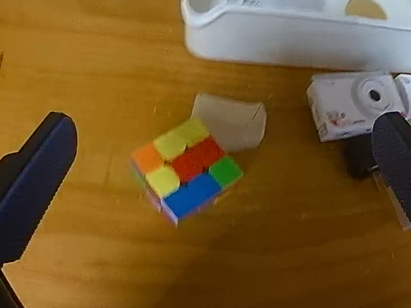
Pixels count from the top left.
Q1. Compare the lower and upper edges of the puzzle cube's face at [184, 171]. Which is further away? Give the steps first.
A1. Normal (right, down, forward): x=0.13, y=-0.32, z=-0.94
Result: the upper edge

